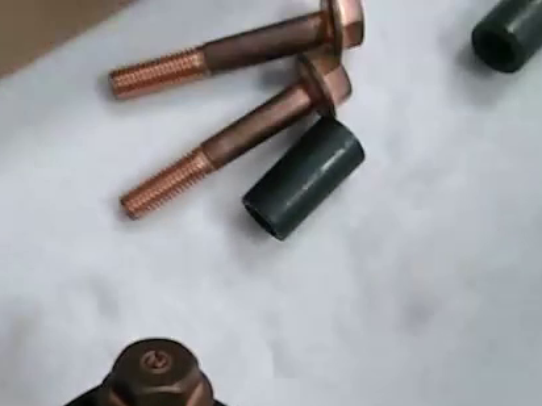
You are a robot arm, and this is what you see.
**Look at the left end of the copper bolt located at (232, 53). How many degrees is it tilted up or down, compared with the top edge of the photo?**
Down by 15 degrees.

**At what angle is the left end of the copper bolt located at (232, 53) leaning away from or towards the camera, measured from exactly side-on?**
Away by 2 degrees.

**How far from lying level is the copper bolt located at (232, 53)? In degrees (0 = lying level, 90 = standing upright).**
8 degrees.

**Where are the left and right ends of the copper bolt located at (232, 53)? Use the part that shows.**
(111, 86) and (363, 17)

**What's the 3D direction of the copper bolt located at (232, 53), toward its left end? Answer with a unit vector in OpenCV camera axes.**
(-0.98, 0.20, 0.01)

